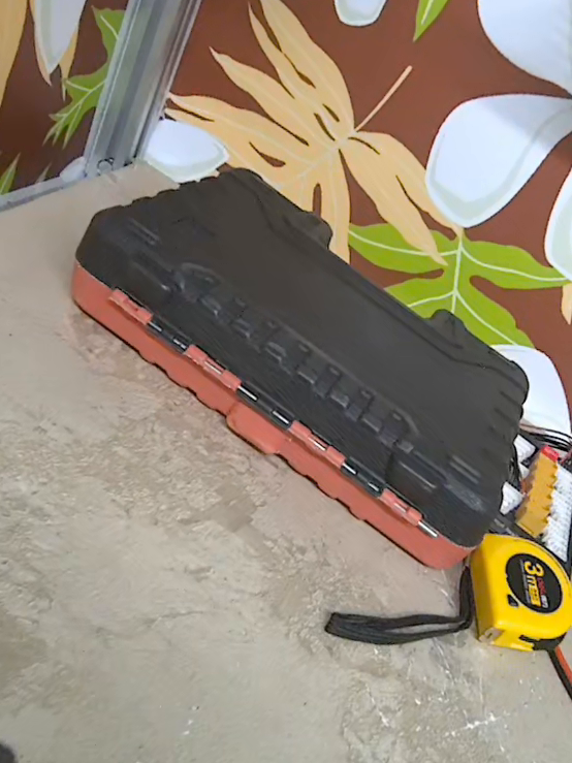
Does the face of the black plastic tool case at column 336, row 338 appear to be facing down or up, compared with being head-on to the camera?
up
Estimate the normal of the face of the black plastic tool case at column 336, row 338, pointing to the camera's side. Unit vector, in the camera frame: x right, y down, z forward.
[0.43, -0.73, -0.53]
